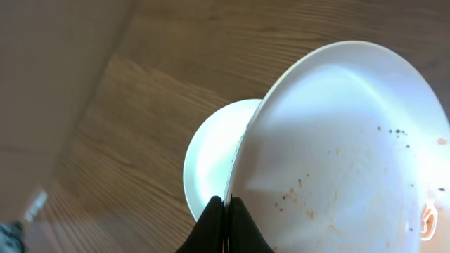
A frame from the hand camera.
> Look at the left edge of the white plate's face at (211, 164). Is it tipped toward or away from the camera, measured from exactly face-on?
Away from the camera
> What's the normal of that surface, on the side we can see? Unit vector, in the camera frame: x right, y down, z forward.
(-0.39, -0.22, -0.89)
